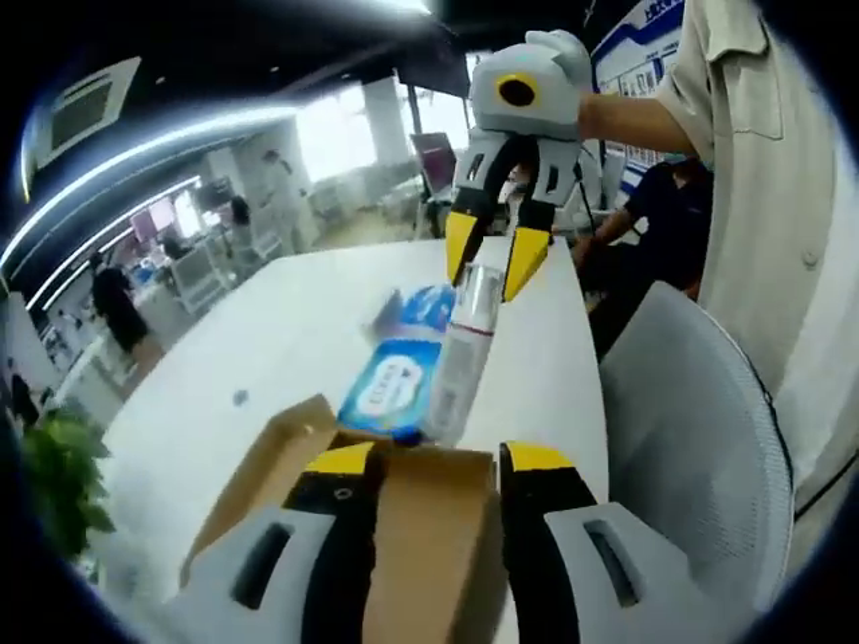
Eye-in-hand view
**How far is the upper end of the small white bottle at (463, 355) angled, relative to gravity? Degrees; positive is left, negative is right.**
-25

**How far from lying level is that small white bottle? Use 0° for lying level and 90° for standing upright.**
52°

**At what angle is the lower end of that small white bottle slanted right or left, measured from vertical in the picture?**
left by 14°

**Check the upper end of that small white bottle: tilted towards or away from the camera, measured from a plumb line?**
away

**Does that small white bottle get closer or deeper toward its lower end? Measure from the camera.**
deeper

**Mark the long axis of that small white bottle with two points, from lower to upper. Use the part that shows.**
(440, 444) and (484, 266)

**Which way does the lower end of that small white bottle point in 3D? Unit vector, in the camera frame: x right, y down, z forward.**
(-0.22, 0.97, 0.09)

